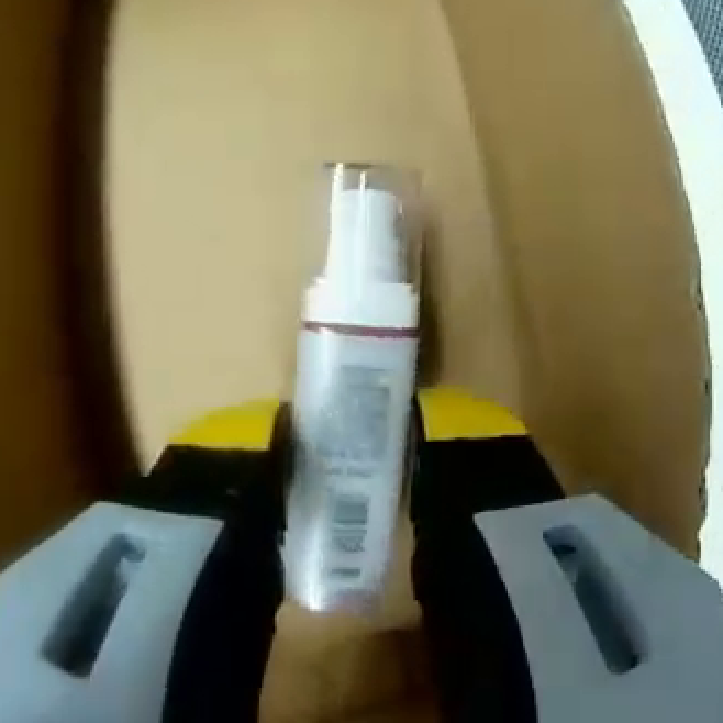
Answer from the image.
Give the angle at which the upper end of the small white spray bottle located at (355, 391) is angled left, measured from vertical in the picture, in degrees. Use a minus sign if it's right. -6
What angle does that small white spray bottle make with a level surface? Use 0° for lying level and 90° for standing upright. 10 degrees
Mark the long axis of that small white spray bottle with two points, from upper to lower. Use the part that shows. (376, 165) and (331, 611)
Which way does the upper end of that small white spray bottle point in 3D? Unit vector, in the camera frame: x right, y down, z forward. [0.09, -1.00, 0.02]
